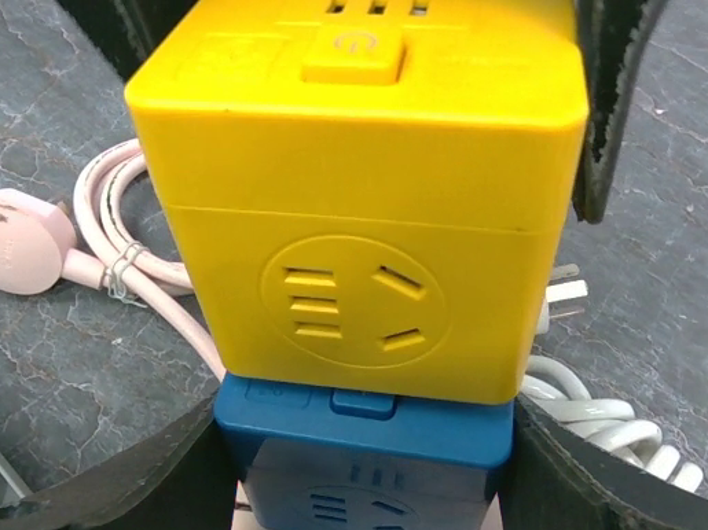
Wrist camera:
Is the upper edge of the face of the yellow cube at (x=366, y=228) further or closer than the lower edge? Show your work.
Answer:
Normal (right, down, forward): (-0.16, 0.67, -0.73)
Result: closer
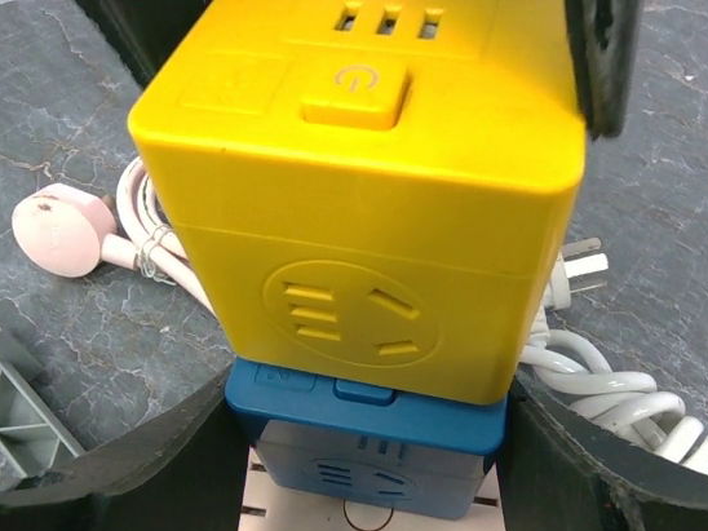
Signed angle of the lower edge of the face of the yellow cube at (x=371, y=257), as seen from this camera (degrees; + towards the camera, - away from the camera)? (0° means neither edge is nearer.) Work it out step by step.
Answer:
Normal (right, down, forward): (-0.22, 0.75, -0.62)
Result: -49
